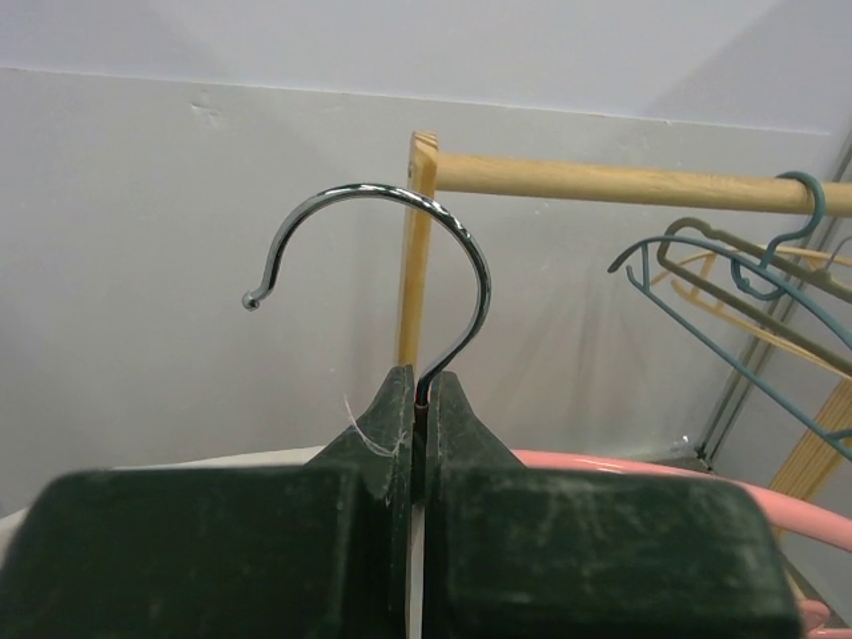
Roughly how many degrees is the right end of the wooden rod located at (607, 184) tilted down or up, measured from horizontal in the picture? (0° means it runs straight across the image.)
5° down.

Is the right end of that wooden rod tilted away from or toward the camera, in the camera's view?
Away from the camera.

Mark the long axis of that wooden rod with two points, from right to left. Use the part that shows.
(813, 200) and (436, 170)

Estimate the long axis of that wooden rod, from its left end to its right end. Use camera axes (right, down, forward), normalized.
(0.99, 0.04, 0.13)

